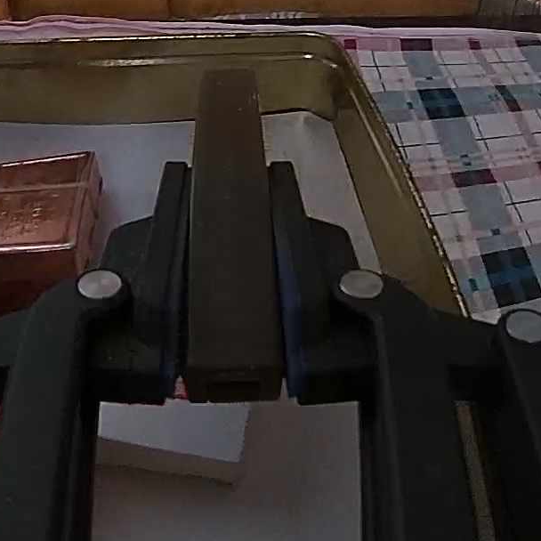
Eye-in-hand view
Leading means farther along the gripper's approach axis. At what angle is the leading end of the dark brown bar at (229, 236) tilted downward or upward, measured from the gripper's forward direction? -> Up by 13°.
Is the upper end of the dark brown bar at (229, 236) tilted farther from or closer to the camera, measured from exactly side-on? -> Farther.
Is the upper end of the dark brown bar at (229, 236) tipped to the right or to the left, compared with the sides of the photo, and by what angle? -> Left by 1°.
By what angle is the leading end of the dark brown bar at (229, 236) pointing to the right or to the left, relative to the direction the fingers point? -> 0°.
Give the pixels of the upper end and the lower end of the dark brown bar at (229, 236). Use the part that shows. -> (227, 69) and (232, 402)
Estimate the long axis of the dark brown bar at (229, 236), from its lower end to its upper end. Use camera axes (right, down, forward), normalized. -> (-0.07, -0.79, 0.61)
